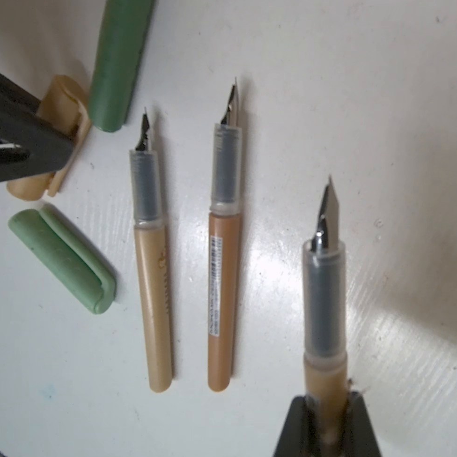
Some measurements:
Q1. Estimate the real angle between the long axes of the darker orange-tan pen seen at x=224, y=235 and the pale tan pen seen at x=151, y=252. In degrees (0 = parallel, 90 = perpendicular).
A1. 3 degrees

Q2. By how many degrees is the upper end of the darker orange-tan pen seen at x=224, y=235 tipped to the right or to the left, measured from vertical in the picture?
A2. 2 degrees to the right

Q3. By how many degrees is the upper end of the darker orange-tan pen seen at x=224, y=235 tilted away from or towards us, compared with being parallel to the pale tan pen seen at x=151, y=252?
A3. 1 degree away from us

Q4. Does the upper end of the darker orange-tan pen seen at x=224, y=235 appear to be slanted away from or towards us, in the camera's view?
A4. towards us

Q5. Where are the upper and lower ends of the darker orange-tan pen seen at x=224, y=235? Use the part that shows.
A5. x=229, y=82 and x=220, y=391

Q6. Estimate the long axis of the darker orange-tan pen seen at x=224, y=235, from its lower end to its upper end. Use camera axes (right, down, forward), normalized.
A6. x=0.03, y=-0.96, z=-0.27

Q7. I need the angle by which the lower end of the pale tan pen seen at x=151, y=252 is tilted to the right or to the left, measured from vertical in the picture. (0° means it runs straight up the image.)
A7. 5 degrees to the right

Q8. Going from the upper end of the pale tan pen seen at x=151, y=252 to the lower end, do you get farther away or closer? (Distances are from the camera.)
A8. farther away

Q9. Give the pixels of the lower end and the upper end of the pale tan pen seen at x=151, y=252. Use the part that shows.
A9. x=163, y=391 and x=139, y=113

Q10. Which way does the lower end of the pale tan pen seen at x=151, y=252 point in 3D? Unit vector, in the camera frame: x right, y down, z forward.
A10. x=0.01, y=0.96, z=0.29

